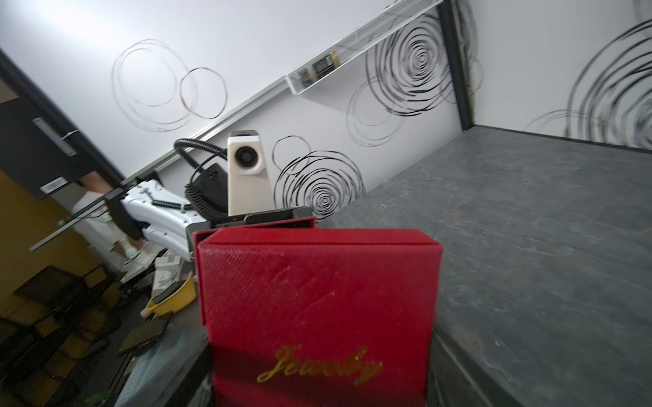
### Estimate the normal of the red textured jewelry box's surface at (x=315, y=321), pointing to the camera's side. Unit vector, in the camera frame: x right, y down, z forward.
(0.05, 0.16, -0.99)

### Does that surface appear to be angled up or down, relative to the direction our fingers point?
Up

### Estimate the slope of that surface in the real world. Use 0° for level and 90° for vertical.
72 degrees

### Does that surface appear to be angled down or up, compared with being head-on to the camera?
Down

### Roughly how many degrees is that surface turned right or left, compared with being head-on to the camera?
Right by 1 degree

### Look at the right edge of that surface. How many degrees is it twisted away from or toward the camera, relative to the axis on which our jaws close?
Away by 2 degrees

